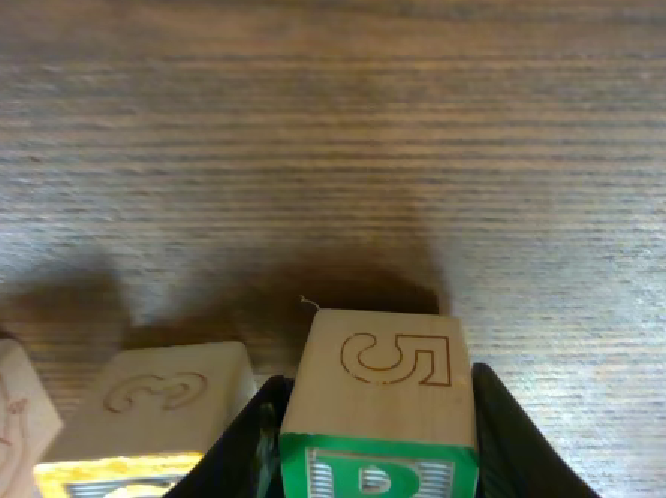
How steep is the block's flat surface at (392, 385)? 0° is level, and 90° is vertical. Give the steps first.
Normal (right, down, forward): (-0.03, -0.84, -0.55)
Up: (-0.06, 0.42, -0.91)
Result: 81 deg
